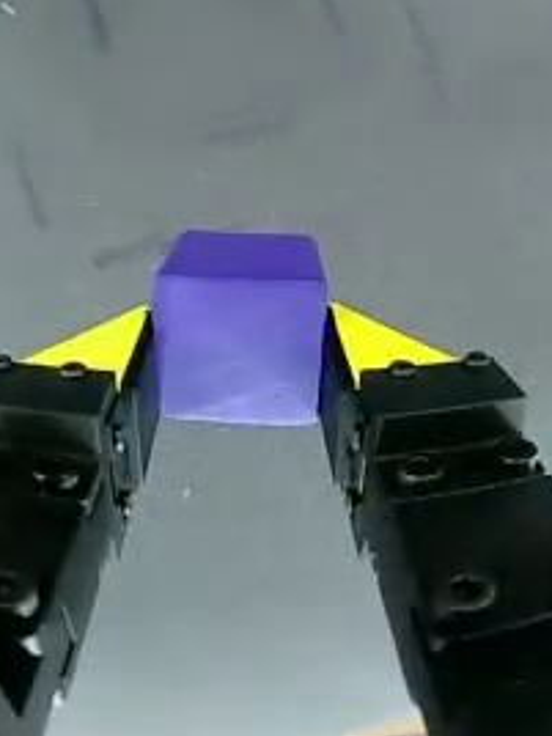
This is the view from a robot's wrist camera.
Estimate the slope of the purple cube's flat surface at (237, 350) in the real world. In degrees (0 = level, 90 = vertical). 6 deg
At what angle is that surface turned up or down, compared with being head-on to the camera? 27 deg down
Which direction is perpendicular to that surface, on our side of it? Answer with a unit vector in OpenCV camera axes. (0.00, 0.48, -0.88)
